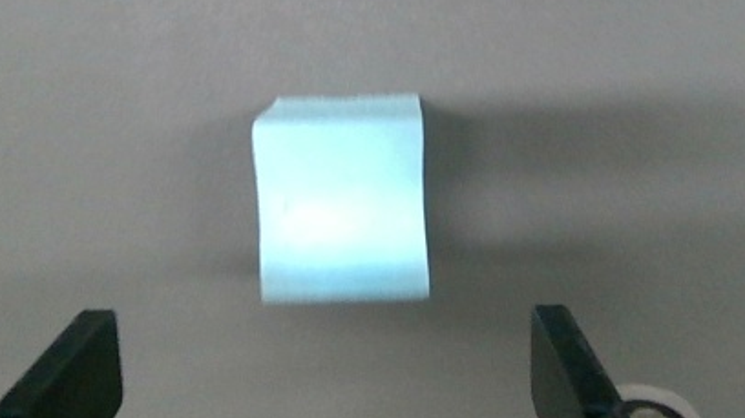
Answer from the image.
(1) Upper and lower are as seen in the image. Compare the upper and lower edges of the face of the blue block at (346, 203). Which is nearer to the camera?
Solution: Upper
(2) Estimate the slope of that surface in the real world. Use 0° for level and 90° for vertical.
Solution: 3°
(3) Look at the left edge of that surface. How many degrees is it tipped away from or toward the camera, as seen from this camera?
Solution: 4° away
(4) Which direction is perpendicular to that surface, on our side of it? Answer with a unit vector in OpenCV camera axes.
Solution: (-0.04, 0.22, -0.98)
